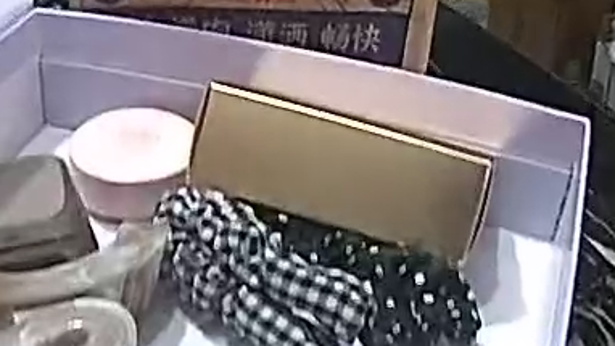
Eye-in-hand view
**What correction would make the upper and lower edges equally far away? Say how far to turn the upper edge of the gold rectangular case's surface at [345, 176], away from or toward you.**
turn it 4° away from me

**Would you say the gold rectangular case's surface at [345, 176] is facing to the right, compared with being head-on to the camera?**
no

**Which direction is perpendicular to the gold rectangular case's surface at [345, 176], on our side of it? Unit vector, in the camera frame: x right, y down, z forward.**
(-0.20, 0.07, -0.98)

